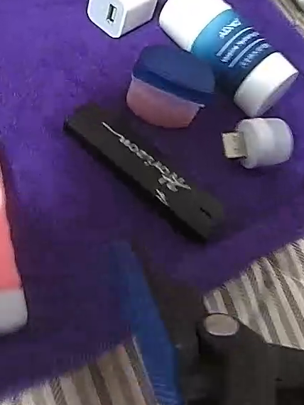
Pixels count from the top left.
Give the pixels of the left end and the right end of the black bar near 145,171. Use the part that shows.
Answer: 73,110 and 216,232
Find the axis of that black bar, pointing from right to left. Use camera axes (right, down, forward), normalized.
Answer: x=-0.76, y=-0.65, z=0.06
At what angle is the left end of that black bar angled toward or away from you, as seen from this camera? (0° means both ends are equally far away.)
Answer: away from me by 7°
